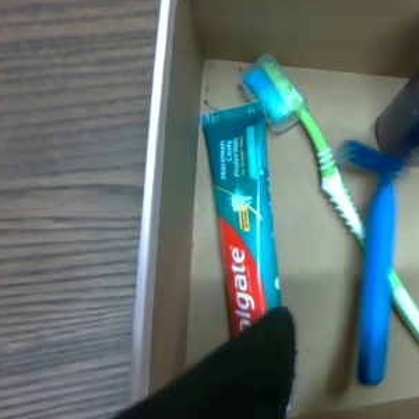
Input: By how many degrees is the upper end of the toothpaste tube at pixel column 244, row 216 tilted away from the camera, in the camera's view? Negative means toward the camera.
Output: 8
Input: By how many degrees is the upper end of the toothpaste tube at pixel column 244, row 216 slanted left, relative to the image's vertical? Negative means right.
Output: 6
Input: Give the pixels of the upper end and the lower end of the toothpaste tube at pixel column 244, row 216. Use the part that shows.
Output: column 232, row 104 and column 256, row 331
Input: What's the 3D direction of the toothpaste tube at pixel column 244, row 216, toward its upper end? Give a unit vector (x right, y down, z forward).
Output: (-0.10, -0.98, 0.16)
